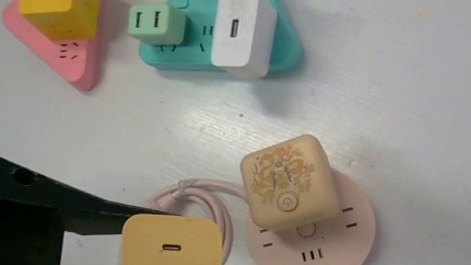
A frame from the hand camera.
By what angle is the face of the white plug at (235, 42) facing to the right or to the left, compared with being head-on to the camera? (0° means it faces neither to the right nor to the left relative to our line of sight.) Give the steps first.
Normal (right, down, forward): (-0.31, -0.07, -0.95)
Result: Left by 19°
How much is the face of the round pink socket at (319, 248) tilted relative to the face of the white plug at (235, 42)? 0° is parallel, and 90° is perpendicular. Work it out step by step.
Normal (right, down, forward): (-0.29, -0.24, -0.93)
Other normal: (-0.31, -0.07, -0.95)
Result: 10°
